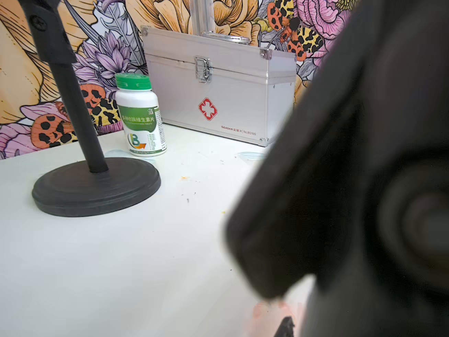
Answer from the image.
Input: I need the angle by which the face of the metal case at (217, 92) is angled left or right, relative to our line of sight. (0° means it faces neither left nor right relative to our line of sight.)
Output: left by 36°
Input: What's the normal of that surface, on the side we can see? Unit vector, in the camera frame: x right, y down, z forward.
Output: (-0.56, 0.34, -0.75)
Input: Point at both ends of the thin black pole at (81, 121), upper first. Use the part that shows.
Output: (59, 63) and (100, 172)
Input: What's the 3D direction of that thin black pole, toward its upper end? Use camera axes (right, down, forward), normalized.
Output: (-0.02, -0.87, -0.50)
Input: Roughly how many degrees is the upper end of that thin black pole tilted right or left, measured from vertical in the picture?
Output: left by 20°
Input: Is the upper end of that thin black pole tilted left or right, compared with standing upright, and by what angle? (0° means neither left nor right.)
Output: left by 1°
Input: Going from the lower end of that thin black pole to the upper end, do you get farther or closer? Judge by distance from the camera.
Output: closer
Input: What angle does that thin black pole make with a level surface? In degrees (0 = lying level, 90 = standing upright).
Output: 84°
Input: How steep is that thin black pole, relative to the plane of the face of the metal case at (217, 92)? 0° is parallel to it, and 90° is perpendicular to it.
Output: 5°
